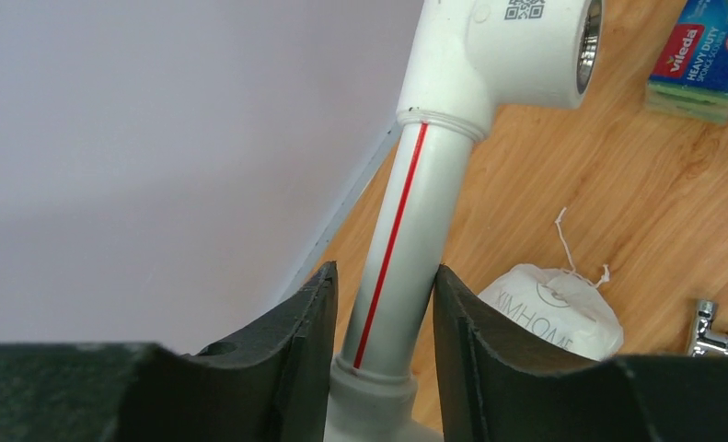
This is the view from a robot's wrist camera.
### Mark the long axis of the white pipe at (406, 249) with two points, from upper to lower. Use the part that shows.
(440, 126) and (371, 377)

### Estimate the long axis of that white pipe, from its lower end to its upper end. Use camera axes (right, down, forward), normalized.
[0.26, -0.96, -0.01]

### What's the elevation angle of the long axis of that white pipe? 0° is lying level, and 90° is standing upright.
0°.

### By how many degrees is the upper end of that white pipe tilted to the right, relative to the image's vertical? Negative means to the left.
15

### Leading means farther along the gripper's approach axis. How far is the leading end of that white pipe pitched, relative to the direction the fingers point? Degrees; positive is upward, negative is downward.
39

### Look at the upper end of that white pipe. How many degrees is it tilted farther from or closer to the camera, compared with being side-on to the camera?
Closer by 3°.

